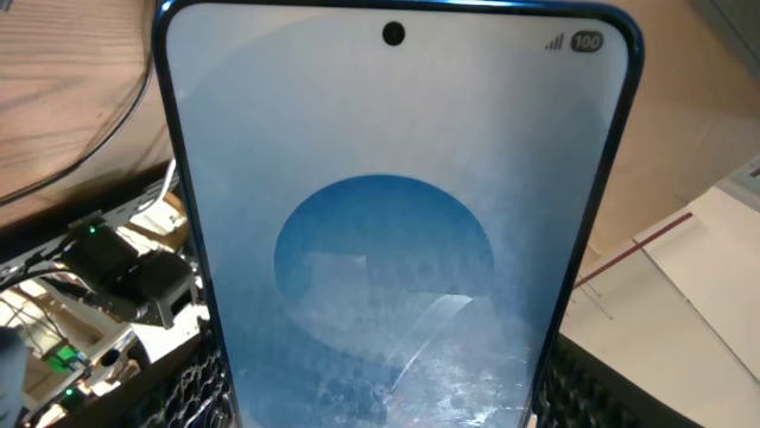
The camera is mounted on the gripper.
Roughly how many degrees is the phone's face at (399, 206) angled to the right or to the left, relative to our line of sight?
0°.

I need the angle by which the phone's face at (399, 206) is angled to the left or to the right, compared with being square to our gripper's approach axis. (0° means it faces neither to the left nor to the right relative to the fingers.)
Left by 3°.

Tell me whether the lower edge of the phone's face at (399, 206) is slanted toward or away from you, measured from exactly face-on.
Away.

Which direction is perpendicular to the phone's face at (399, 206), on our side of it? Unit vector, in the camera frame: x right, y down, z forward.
(-0.05, 0.40, -0.91)

